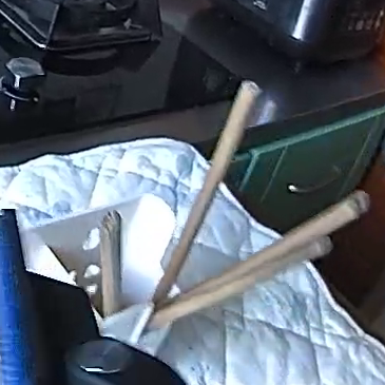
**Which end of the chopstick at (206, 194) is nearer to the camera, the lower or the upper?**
upper

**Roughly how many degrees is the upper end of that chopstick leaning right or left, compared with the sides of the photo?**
right by 24°

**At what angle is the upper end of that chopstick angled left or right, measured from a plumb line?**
right by 1°

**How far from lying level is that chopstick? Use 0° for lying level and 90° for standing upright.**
86°

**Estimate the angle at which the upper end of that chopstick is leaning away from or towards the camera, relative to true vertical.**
towards by 4°

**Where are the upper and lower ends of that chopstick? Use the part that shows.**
(253, 82) and (154, 304)

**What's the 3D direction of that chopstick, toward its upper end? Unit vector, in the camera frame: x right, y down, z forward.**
x=0.31, y=-0.72, z=-0.62

